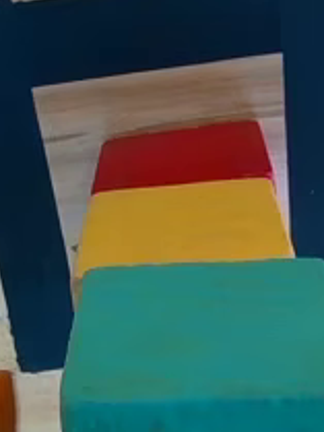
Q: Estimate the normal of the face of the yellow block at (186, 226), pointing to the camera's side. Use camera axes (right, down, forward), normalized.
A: (-0.09, -0.92, -0.38)
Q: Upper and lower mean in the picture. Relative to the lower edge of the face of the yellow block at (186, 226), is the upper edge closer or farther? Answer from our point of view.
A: Farther
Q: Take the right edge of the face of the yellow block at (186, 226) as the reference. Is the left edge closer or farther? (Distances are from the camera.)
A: Farther
